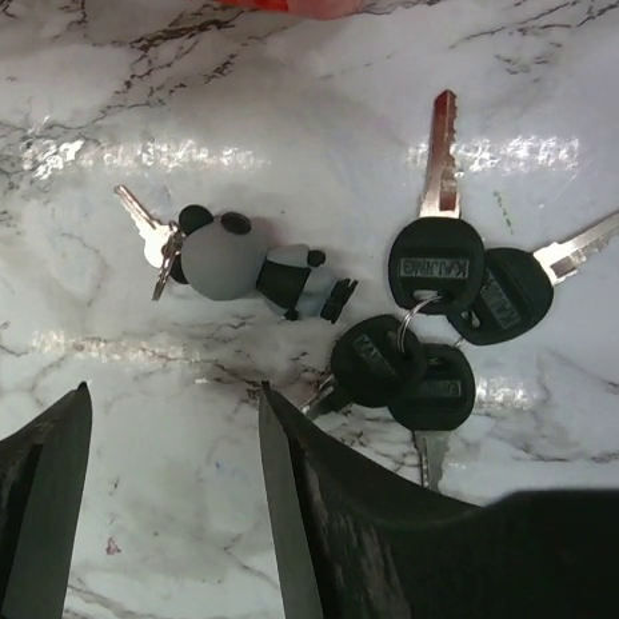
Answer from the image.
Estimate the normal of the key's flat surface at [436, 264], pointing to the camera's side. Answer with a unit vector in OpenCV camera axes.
(-0.35, 0.11, -0.93)
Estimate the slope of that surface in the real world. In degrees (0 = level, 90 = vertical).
16 degrees
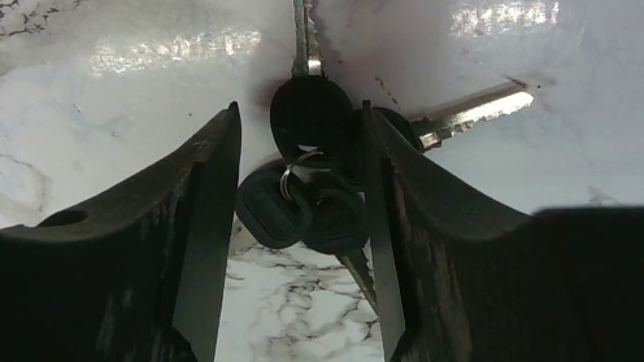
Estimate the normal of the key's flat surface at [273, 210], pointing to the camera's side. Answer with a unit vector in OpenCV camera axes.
(-0.24, 0.45, -0.86)
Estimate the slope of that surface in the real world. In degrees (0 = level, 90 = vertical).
11 degrees
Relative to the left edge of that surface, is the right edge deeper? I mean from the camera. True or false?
False
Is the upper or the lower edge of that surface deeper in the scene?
Lower
